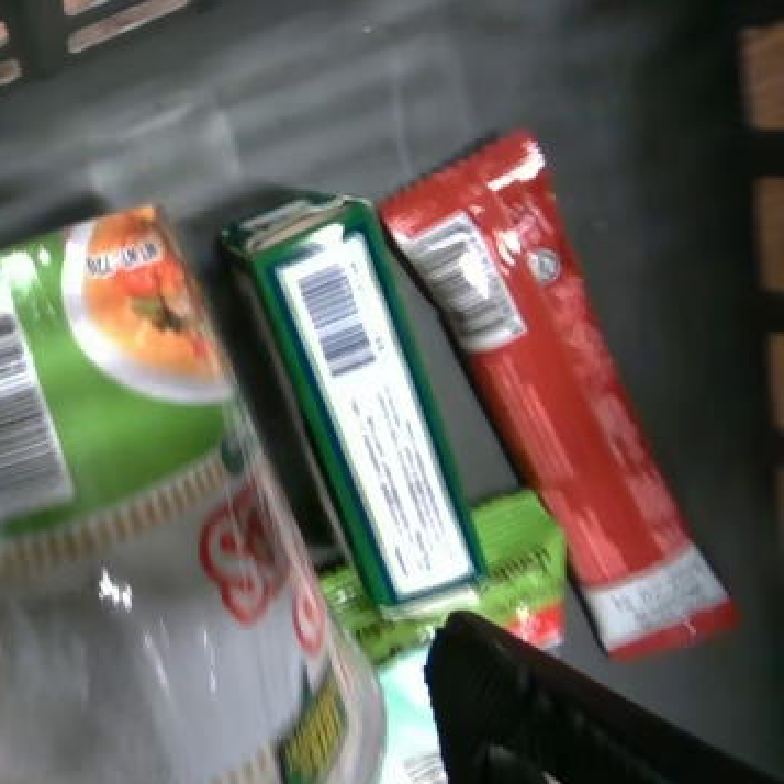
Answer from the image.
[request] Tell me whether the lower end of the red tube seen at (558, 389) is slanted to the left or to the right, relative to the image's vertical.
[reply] Right.
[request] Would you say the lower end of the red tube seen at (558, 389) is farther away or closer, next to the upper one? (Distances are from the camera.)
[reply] Farther away.
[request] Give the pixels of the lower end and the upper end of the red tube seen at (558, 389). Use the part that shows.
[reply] (677, 651) and (454, 162)
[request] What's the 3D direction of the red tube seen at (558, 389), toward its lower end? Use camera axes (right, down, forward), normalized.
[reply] (0.39, 0.79, 0.47)
